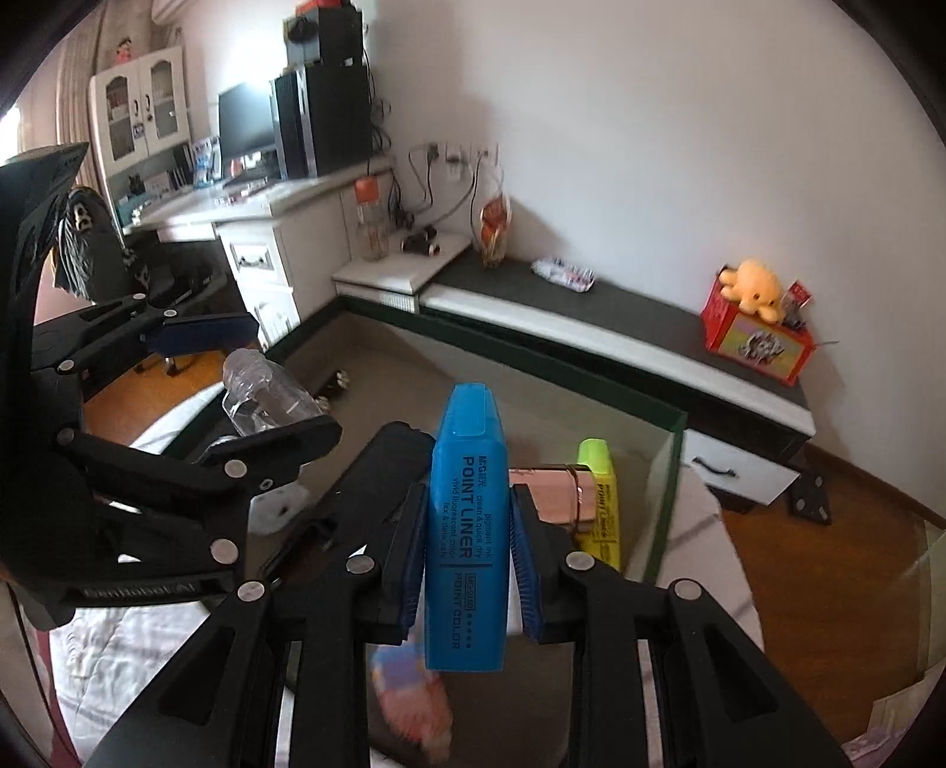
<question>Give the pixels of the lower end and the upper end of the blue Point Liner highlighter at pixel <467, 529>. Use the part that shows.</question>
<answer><464, 672> and <470, 383></answer>
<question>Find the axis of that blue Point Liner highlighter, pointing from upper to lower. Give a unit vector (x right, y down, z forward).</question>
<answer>(-0.01, 0.74, -0.67)</answer>
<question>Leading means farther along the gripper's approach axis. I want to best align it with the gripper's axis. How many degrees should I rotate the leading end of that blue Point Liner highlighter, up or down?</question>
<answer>Turn it 37 degrees down.</answer>
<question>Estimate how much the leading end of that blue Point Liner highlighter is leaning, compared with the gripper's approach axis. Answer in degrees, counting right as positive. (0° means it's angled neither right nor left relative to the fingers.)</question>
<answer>1</answer>
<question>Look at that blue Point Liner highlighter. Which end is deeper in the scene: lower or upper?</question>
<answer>Upper.</answer>
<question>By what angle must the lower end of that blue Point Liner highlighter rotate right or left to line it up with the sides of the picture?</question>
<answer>Turn it 1 degree right.</answer>
